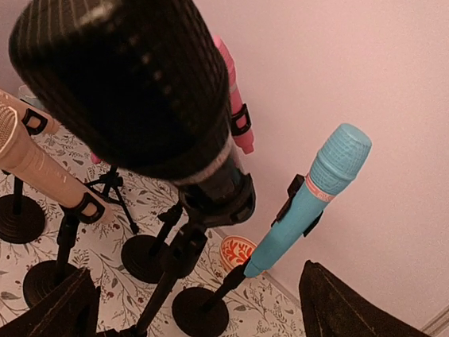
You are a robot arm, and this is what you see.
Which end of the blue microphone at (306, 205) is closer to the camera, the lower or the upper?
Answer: the upper end
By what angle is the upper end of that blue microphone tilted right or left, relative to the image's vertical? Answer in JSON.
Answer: {"direction": "right", "degrees": 38}
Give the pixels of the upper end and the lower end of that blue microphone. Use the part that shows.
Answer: (359, 129) and (245, 276)
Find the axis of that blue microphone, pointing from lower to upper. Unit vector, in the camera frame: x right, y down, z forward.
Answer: (0.35, -0.74, -0.58)
